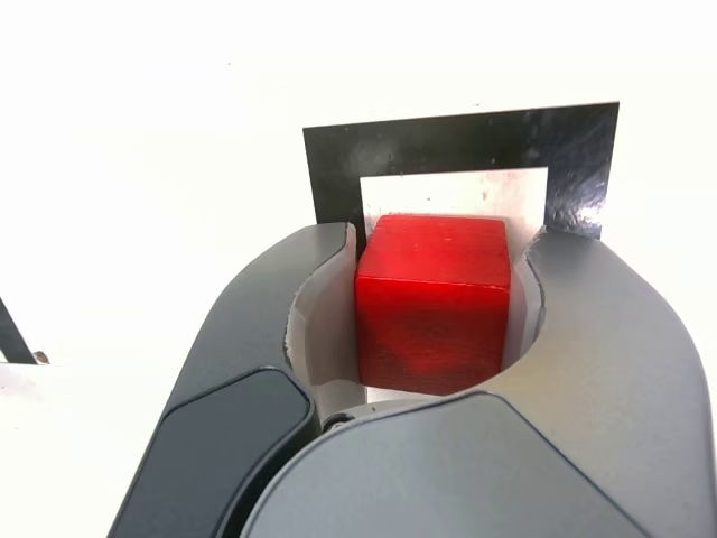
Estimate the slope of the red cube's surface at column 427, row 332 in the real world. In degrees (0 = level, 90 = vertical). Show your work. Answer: Normal (right, down, forward): (-0.24, 0.40, -0.88)
Up: (-0.19, 0.44, -0.88)
Result: 4°
